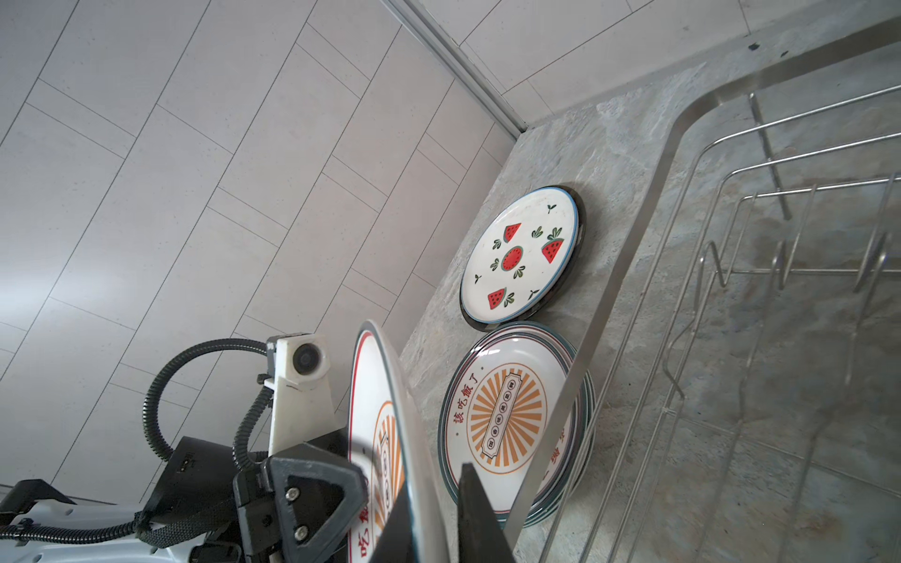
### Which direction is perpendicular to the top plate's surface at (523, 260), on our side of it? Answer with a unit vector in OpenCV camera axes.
(-0.75, -0.48, -0.46)

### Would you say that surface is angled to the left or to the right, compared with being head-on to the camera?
left

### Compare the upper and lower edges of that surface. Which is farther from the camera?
upper

